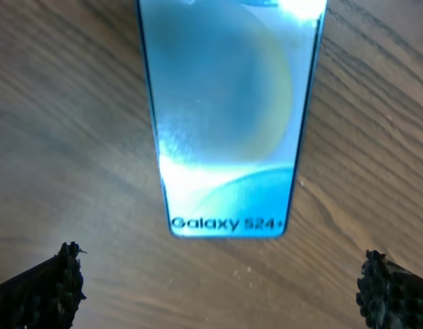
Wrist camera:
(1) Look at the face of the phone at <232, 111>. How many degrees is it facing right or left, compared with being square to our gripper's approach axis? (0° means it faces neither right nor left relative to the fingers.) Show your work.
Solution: Normal (right, down, forward): (-0.06, 0.56, -0.83)
Fingers: (0.04, -0.44, 0.90)
Result: Left by 1°.
